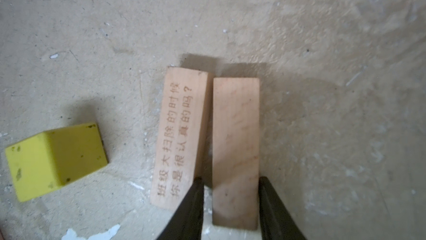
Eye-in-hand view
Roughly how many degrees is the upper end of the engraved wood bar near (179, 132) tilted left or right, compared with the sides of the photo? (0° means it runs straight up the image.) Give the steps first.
Ends: upper (189, 68); lower (167, 210)
Result: right by 9°
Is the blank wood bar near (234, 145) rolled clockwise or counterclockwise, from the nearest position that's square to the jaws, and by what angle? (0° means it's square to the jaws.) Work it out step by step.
Ends: upper (233, 76); lower (236, 230)
Axis, lower to upper (right, down, forward): [-0.03, -0.99, -0.15]
Fingers: [0.08, -0.57, 0.82]
Result: counterclockwise by 1°
